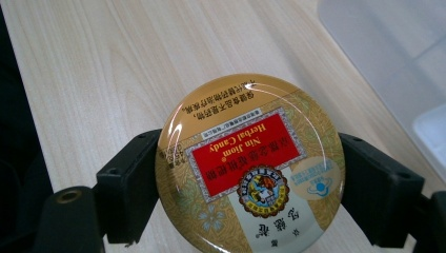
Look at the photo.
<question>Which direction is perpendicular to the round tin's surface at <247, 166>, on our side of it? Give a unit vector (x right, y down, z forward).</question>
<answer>(0.00, -0.19, -0.98)</answer>
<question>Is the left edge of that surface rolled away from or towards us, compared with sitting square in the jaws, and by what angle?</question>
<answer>0 degrees</answer>
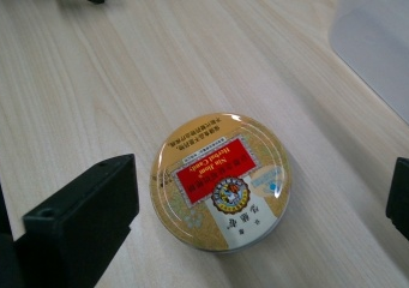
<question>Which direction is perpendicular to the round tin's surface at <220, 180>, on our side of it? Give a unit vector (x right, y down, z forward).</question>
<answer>(-0.17, -0.39, -0.91)</answer>
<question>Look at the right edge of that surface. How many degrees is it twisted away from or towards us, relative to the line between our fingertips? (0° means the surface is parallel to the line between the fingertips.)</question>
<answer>4 degrees towards us</answer>
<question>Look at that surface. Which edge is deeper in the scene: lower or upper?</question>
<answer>The upper edge</answer>
